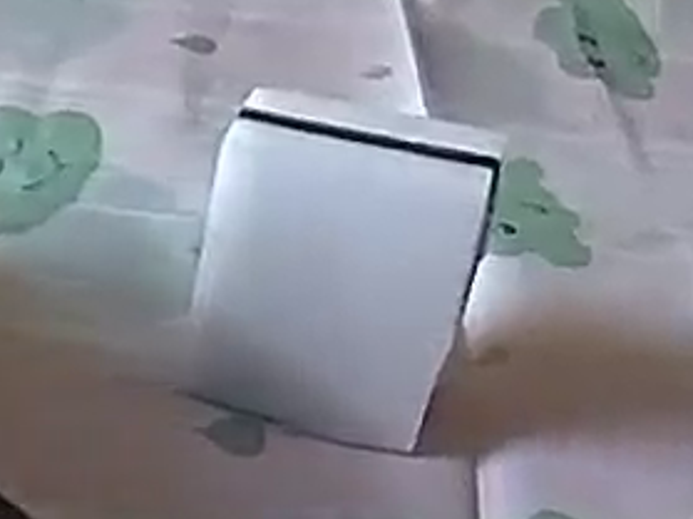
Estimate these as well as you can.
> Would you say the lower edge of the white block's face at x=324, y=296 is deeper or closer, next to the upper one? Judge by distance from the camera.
deeper
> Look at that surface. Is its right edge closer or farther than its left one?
closer
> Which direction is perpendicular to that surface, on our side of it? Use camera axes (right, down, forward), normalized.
(-0.19, 0.42, -0.89)
